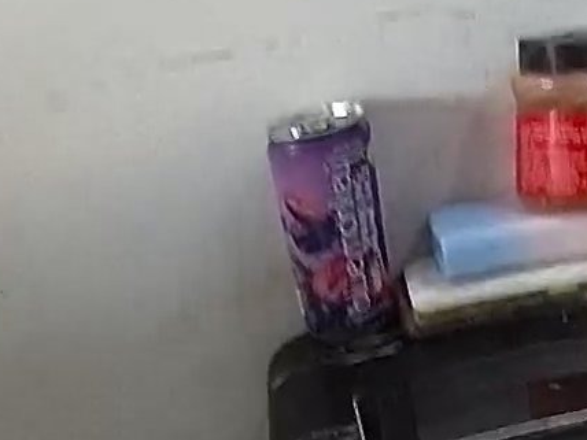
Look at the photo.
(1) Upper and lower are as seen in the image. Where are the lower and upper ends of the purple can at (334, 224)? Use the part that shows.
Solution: (355, 343) and (315, 107)
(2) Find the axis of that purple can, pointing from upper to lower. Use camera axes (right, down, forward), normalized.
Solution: x=0.22, y=0.91, z=0.35
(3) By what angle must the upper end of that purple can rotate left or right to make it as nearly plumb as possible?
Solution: turn it 1° left
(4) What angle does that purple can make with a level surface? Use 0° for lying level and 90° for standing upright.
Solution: 88°
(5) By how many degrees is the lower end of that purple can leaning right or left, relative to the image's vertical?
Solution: 10° right
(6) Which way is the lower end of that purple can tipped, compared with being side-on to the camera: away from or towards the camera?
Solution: away
